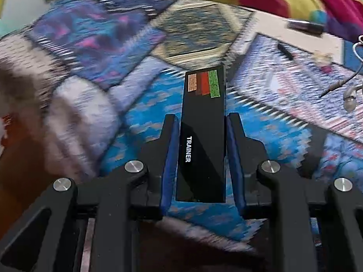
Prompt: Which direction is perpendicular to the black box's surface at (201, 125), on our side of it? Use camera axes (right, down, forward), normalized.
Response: x=-0.35, y=-0.34, z=-0.87

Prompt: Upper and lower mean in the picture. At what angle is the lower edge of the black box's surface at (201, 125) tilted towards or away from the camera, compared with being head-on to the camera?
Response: Towards by 23 deg.

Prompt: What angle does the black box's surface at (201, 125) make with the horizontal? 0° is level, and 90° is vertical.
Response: 23 deg.

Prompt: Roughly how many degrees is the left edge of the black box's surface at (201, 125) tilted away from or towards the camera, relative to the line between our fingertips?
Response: Away by 17 deg.

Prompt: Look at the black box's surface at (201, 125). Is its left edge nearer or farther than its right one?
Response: Farther.

